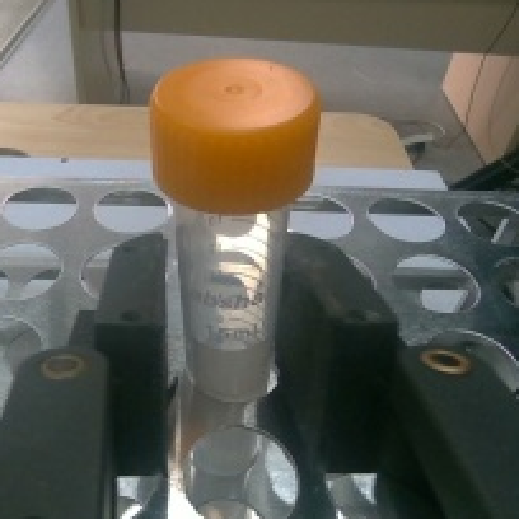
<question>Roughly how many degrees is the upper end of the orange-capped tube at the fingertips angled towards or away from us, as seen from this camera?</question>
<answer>48° towards us.</answer>
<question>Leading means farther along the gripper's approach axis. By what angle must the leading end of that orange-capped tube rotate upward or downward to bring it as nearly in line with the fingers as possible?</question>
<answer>Turn it 59° upward.</answer>
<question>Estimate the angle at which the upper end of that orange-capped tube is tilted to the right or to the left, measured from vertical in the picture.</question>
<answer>1° to the right.</answer>
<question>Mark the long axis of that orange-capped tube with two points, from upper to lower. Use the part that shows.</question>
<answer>(232, 59) and (229, 400)</answer>
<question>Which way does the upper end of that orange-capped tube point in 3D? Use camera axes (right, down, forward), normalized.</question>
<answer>[0.04, -0.69, -0.72]</answer>
